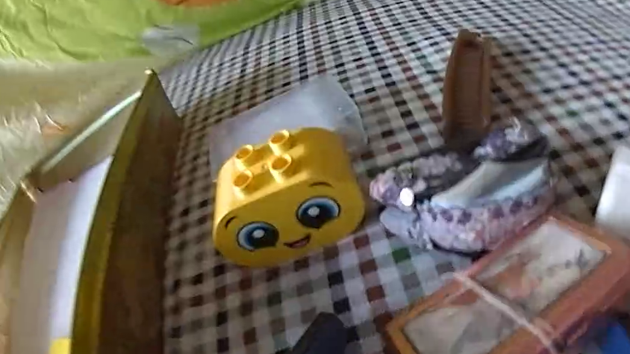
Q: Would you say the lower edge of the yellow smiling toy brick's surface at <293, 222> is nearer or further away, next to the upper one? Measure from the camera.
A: Further away
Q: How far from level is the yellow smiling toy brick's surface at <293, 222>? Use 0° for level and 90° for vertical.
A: 88 degrees
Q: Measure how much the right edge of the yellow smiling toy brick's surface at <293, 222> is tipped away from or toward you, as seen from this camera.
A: Away by 8 degrees
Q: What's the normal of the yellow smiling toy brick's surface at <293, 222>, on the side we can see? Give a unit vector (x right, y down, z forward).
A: x=0.12, y=0.62, z=-0.77
